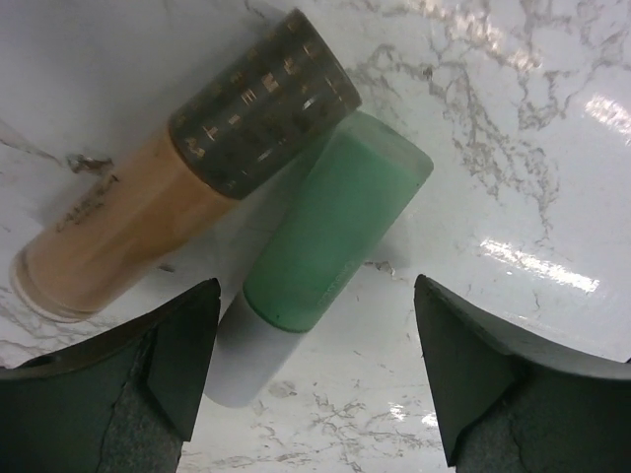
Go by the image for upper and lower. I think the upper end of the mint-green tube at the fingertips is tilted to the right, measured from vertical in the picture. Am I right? Yes
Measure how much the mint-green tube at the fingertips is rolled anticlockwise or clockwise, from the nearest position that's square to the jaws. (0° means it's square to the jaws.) Clockwise by 35°
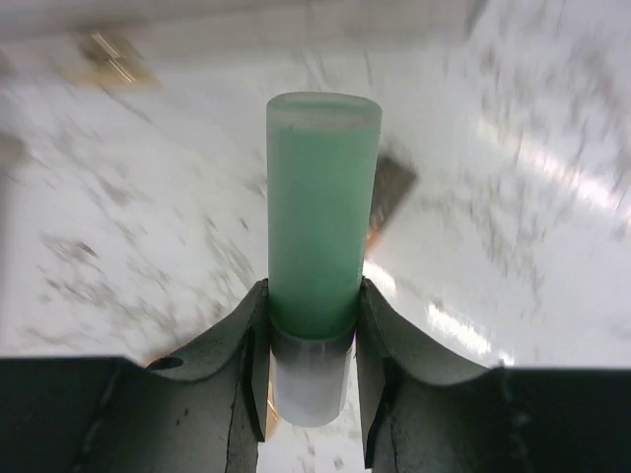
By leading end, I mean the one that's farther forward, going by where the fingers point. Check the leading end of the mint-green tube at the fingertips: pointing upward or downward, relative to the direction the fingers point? Up
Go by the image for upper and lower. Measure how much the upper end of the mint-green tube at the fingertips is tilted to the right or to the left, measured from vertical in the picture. Right by 3°
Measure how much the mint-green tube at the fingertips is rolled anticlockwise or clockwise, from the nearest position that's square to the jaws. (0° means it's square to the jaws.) Clockwise by 4°
